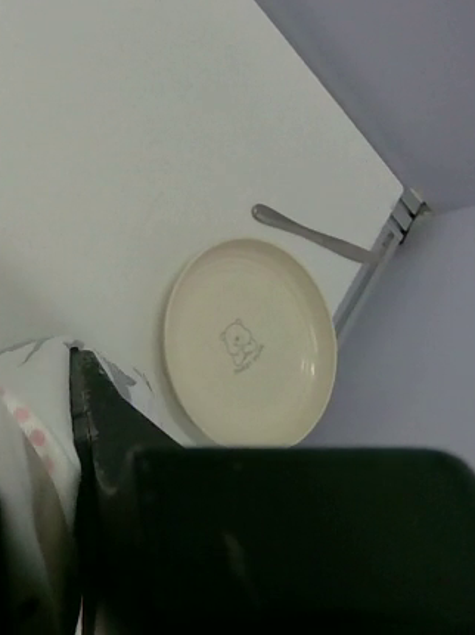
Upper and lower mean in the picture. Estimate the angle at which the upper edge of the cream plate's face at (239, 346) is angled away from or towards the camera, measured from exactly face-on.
Away from the camera by 3°.
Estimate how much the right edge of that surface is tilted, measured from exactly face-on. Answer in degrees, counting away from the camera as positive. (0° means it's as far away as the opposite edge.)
40
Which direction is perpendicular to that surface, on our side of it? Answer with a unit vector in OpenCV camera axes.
x=0.64, y=-0.08, z=-0.76
